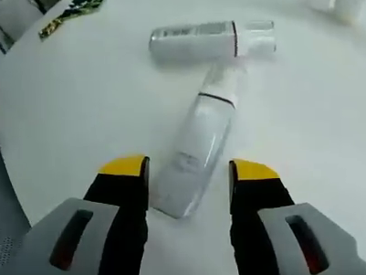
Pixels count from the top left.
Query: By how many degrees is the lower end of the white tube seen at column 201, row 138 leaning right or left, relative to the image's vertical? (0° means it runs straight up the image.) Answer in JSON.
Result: {"direction": "left", "degrees": 21}
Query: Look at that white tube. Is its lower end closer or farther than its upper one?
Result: Closer.
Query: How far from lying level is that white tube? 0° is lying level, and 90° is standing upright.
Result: 1 deg.
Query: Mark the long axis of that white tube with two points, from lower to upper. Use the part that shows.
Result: column 169, row 215 and column 230, row 58
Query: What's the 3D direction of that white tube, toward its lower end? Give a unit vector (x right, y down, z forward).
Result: (-0.38, 0.89, -0.27)
